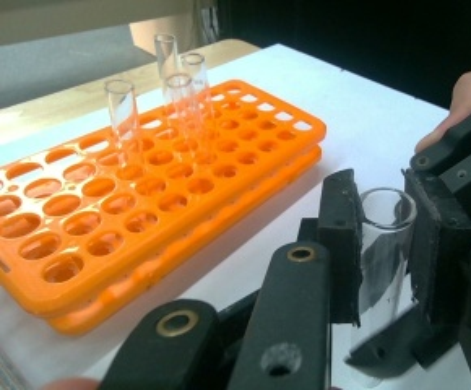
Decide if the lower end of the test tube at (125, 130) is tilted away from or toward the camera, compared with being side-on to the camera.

away from the camera

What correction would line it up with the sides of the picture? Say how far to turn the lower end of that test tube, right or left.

turn it left by 8 degrees

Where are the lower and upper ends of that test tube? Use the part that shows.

(132, 178) and (118, 80)

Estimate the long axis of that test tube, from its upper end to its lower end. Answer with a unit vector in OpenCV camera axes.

x=-0.13, y=0.54, z=0.83

